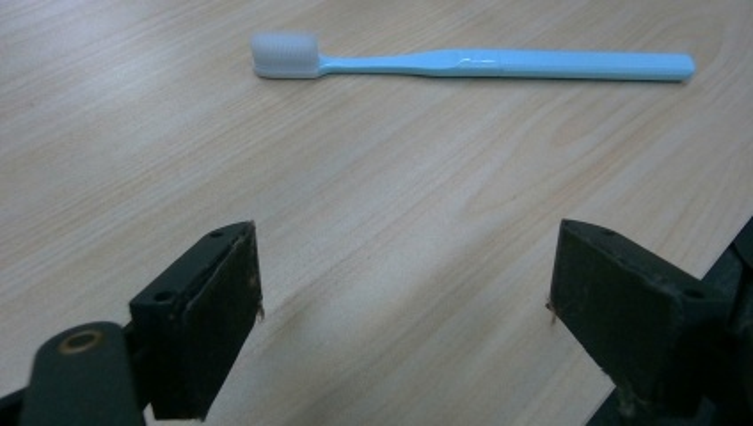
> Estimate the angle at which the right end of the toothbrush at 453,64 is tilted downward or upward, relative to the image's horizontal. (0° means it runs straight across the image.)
Downward by 1°.
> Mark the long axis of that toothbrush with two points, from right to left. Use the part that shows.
694,67 and 253,62
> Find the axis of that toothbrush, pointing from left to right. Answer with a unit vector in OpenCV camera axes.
x=1.00, y=0.00, z=0.02
